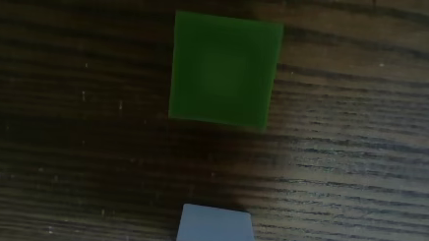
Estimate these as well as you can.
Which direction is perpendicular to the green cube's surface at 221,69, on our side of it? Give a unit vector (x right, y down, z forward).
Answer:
x=0.01, y=0.15, z=-0.99
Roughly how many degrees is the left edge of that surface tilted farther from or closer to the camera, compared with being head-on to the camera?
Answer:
closer by 2 degrees
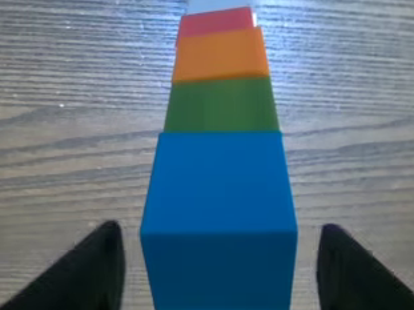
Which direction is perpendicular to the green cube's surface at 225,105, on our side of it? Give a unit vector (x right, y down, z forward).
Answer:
x=-0.03, y=-0.75, z=-0.66
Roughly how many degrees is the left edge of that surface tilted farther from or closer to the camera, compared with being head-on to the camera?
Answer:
0 degrees
